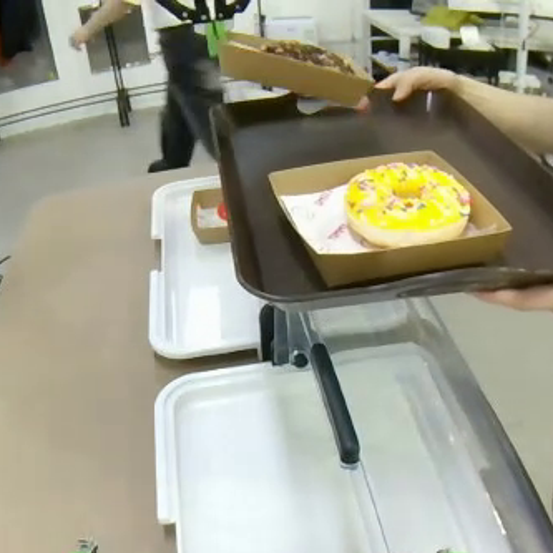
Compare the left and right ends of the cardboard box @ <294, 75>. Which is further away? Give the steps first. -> Ends: right <368, 98>; left <218, 55>
Axis, left to right (right, down, forward): [0.95, 0.20, 0.25]
Result: right
